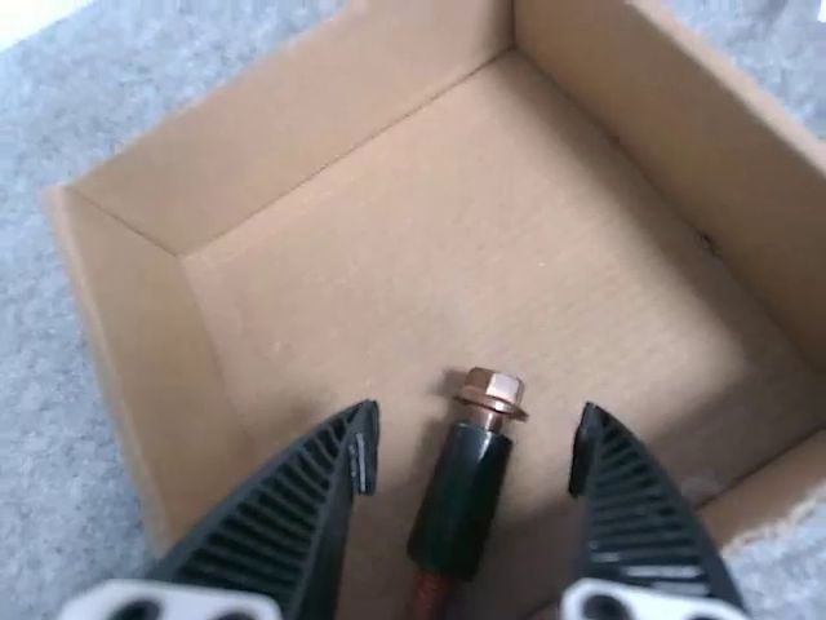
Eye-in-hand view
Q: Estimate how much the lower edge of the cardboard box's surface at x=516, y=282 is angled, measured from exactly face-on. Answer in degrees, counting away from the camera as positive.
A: -22
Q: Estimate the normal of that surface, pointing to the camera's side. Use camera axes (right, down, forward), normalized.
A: [-0.24, -0.34, -0.91]
